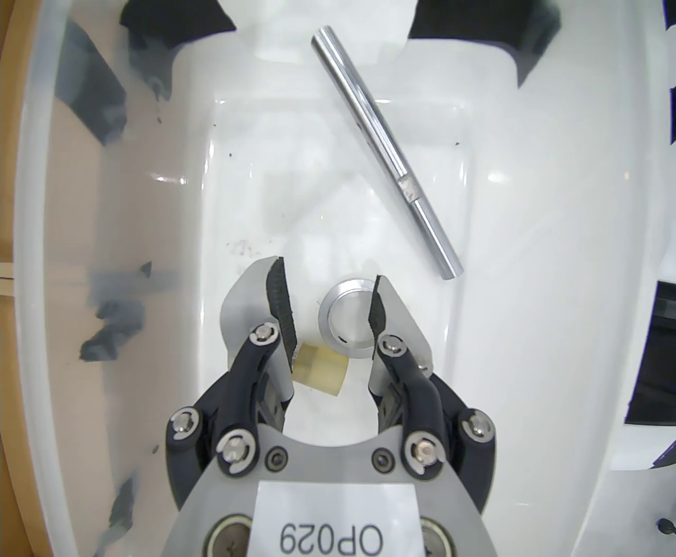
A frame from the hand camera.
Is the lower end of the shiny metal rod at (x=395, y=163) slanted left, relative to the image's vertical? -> Nope
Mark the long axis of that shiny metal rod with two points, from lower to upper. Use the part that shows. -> (x=456, y=276) and (x=317, y=30)
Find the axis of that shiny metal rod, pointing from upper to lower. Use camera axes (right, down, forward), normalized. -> (0.53, 0.82, 0.20)
